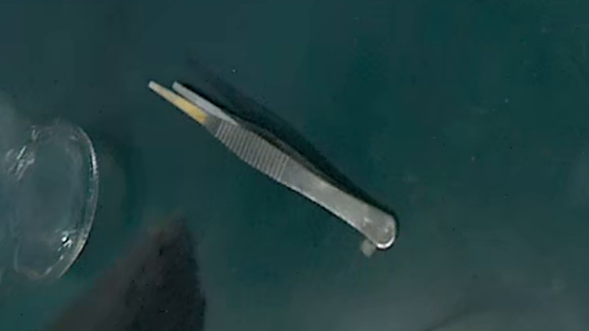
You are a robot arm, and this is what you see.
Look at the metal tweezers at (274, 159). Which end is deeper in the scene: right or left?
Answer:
Left.
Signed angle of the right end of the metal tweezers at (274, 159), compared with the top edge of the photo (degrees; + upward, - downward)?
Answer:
-34
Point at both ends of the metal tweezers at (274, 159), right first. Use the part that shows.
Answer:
(395, 239) and (152, 78)
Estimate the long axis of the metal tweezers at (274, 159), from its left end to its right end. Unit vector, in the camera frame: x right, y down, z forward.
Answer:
[0.73, 0.45, -0.52]
